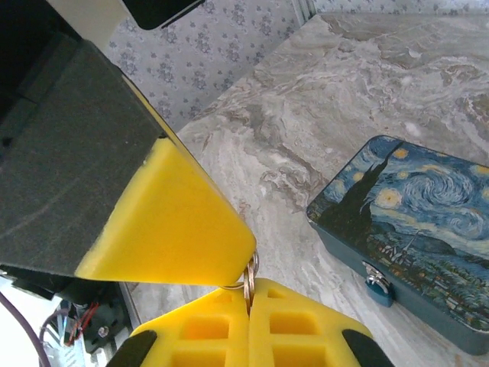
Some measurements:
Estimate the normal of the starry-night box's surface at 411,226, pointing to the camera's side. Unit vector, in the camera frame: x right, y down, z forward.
x=-0.44, y=-0.60, z=-0.67
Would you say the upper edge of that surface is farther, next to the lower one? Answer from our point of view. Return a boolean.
true
